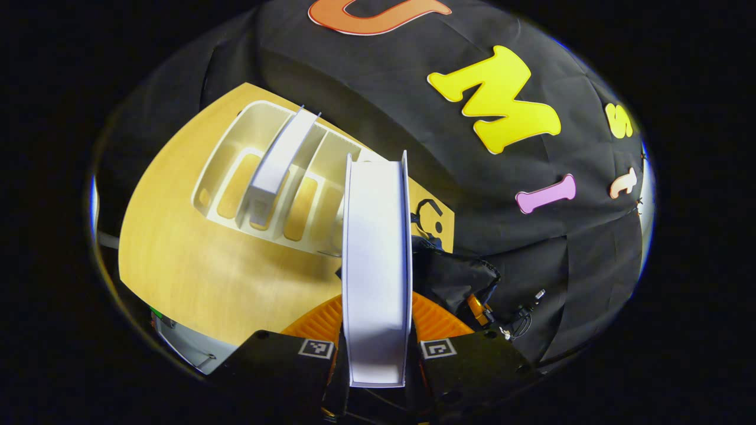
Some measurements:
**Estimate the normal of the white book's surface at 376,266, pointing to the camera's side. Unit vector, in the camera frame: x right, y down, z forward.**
x=0.02, y=-0.30, z=-0.95

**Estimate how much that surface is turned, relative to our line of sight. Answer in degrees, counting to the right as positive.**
1

